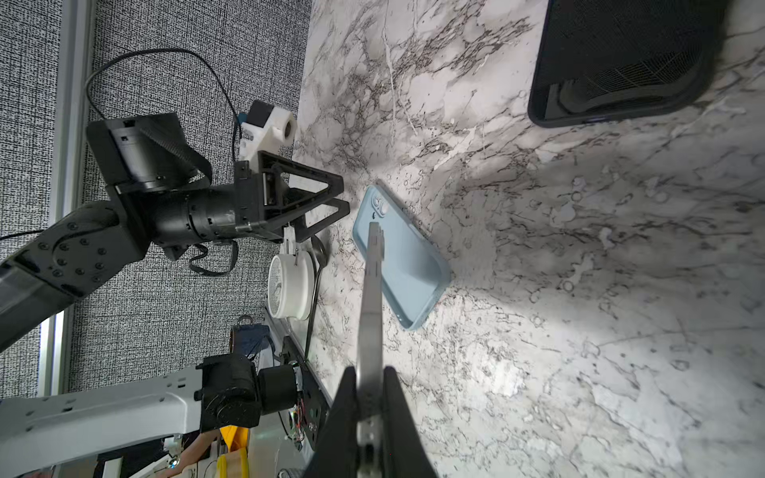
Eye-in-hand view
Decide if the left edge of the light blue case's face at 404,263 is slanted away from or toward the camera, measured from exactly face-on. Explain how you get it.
Normal (right, down, forward): x=-0.81, y=-0.07, z=-0.58
Result: away
